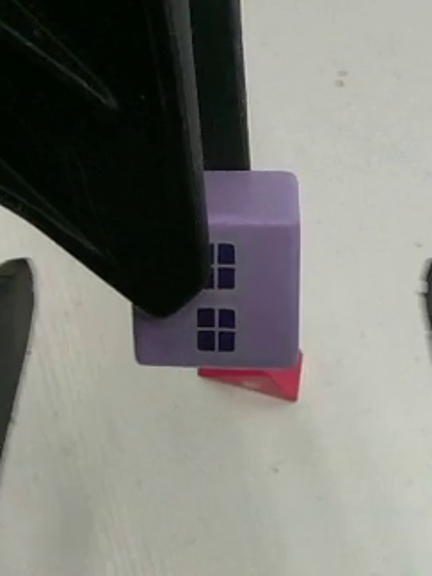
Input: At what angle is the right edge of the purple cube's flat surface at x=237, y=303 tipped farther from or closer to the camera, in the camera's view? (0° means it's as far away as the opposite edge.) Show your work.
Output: Normal (right, down, forward): [-0.01, 0.38, -0.92]
Result: 1° farther
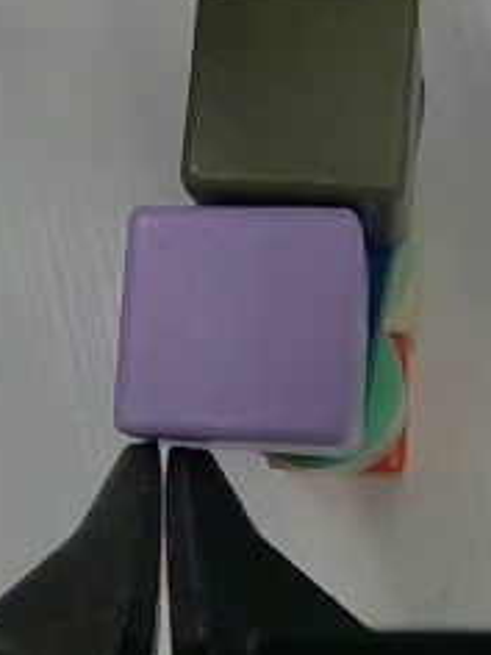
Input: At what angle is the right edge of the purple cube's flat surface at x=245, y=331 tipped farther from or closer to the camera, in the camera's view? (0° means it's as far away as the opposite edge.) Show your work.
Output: Normal (right, down, forward): [-0.12, -0.20, -0.97]
Result: 7° closer
